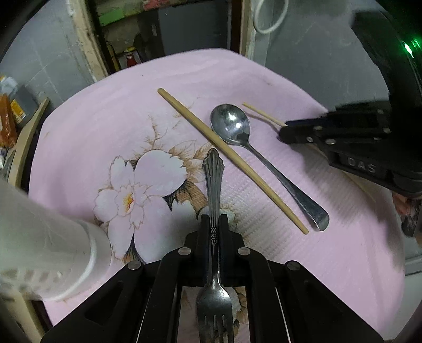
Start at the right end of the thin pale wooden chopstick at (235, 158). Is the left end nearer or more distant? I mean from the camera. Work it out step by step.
Ends: left (157, 89); right (307, 233)
Axis, right to left (right, down, forward): [-0.64, -0.68, 0.36]
Result: More distant.
